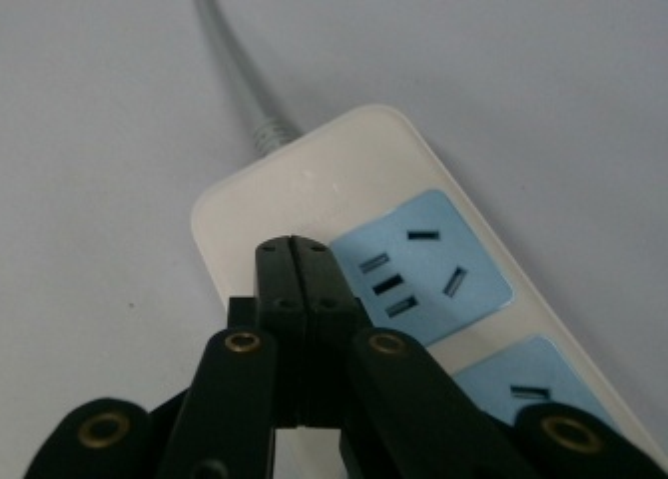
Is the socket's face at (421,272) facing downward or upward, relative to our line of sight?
up
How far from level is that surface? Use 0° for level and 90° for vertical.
0 degrees
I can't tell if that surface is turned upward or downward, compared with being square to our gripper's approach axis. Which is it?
up
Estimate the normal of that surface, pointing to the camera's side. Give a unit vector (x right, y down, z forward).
x=-0.05, y=-0.30, z=-0.95
